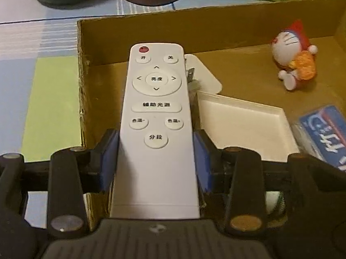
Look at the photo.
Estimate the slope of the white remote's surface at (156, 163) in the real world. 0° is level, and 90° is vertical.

6 degrees

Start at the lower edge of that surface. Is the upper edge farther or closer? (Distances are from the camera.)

farther

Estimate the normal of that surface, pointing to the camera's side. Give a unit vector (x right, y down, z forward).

x=0.03, y=-0.61, z=-0.80

